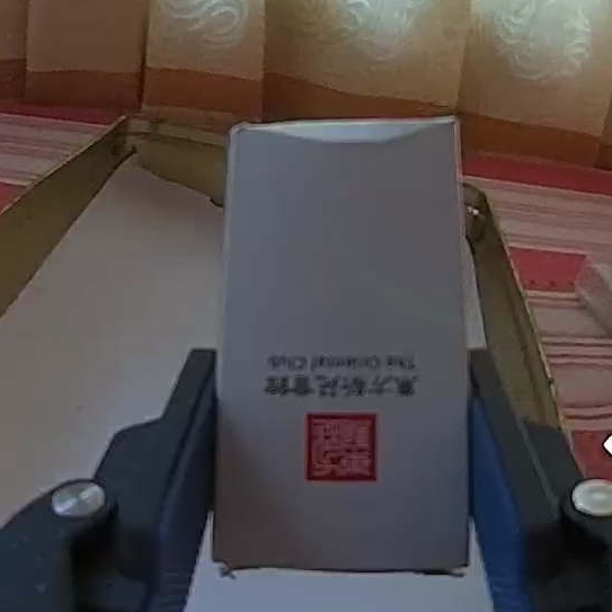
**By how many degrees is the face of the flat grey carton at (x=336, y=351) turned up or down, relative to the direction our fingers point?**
Up by 35 degrees.

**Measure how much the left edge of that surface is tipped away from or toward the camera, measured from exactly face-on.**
Away by 5 degrees.

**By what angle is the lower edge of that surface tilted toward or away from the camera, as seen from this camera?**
Toward by 7 degrees.

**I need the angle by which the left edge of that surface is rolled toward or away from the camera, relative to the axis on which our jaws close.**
Away by 6 degrees.

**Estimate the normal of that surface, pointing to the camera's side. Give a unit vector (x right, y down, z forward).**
[-0.13, -0.18, -0.97]

